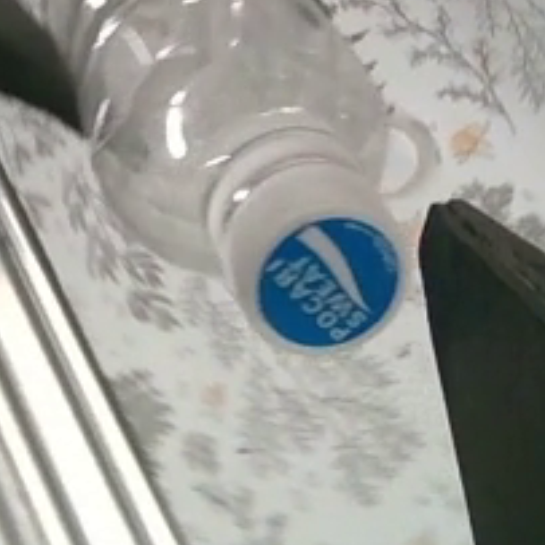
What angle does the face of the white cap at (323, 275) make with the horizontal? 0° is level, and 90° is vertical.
47°.
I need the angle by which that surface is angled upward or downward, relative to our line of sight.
Down by 31°.
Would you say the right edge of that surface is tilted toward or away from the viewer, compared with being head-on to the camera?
Away.
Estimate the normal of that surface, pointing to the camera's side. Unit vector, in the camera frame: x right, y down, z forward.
x=0.21, y=0.50, z=-0.84
